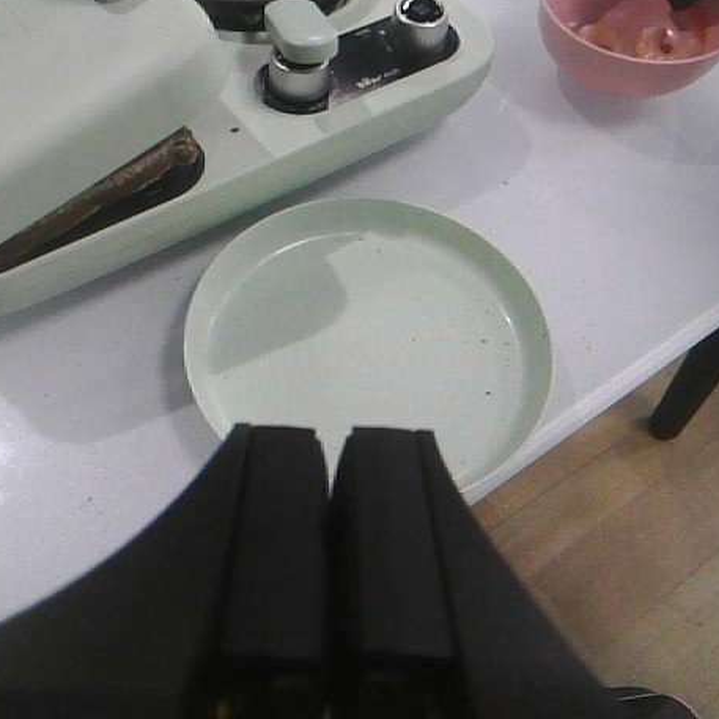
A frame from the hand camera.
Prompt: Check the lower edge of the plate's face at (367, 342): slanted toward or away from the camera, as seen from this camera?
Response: Toward.

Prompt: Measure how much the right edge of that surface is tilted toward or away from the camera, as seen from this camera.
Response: Away by 6°.

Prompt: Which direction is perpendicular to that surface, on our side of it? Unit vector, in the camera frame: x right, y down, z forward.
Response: x=0.08, y=-0.52, z=-0.85

